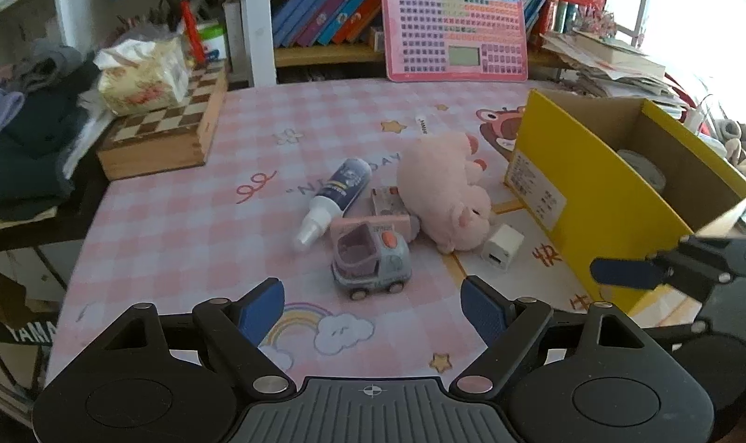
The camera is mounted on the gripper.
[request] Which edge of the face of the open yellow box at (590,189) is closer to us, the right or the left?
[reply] Right
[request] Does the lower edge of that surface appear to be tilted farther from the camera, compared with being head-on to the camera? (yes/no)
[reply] Yes
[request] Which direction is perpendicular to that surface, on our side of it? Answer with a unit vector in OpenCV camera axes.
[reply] (-0.96, 0.15, -0.22)
